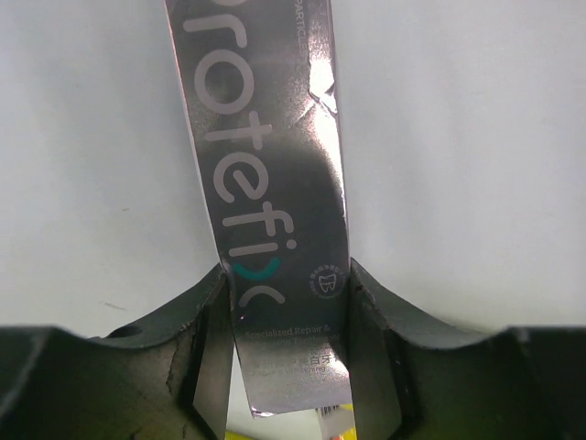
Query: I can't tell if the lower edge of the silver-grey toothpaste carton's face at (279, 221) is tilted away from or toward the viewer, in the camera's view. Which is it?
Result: Away from the viewer
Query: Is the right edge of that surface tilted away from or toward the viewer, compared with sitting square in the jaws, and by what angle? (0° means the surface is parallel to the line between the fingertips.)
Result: 4° away from the viewer
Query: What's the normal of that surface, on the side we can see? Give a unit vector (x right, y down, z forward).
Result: x=0.06, y=0.28, z=-0.96
